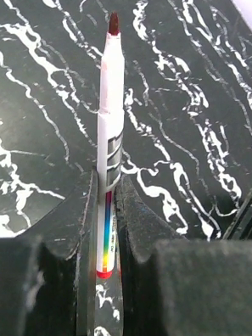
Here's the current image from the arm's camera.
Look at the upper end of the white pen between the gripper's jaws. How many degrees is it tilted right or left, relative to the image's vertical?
3° right
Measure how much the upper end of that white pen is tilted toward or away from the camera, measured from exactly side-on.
29° toward
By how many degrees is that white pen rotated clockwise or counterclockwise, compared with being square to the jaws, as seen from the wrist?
3° clockwise
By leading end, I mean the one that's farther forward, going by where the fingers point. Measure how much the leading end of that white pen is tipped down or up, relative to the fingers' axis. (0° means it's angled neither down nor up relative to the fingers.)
64° up
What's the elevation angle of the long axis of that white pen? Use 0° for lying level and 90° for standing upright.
37°
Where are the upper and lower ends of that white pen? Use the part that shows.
(115, 13) and (103, 277)
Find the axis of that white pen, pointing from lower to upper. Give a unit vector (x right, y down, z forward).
[0.06, -0.88, -0.48]
